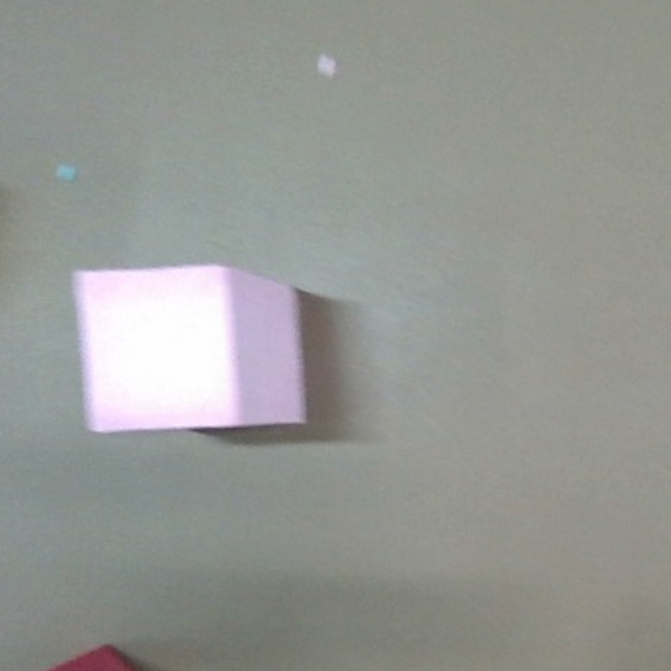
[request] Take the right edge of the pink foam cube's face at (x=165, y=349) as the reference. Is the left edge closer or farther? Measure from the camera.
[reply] Farther.
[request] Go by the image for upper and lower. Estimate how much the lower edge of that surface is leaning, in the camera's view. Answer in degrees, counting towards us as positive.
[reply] 5
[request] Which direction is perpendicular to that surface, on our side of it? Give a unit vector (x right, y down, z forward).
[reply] (-0.38, -0.10, -0.92)
